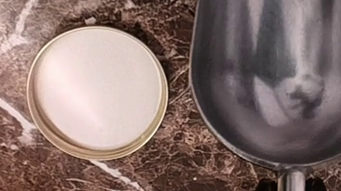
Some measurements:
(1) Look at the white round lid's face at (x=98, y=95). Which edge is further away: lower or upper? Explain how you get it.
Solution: Normal (right, down, forward): x=0.20, y=0.42, z=-0.89
Result: Lower
